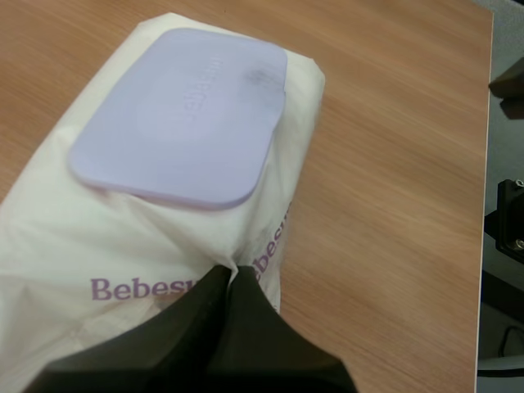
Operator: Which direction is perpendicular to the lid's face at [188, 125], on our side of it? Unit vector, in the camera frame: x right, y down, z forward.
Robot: x=0.13, y=-0.52, z=-0.84
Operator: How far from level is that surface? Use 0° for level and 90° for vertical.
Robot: 6°
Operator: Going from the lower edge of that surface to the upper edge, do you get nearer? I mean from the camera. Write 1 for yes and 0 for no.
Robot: 0
